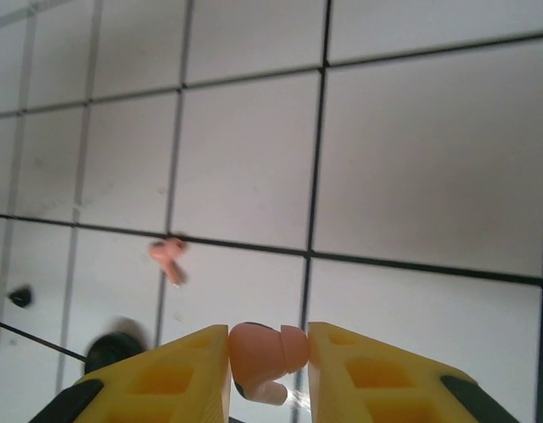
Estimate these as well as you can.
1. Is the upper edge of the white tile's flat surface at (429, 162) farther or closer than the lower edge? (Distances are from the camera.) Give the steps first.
Normal (right, down, forward): [-0.45, -0.08, -0.89]
Result: farther
